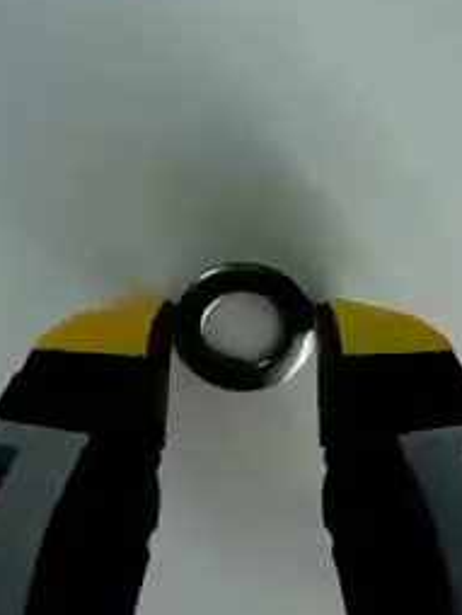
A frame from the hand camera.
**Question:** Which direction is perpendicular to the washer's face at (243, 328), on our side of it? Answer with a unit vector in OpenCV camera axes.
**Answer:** [0.18, 0.09, -0.98]

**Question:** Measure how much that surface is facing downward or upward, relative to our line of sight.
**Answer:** down by 8 degrees

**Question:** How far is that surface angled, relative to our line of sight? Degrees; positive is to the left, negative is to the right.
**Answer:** -12

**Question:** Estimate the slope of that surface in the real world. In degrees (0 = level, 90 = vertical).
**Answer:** 15 degrees

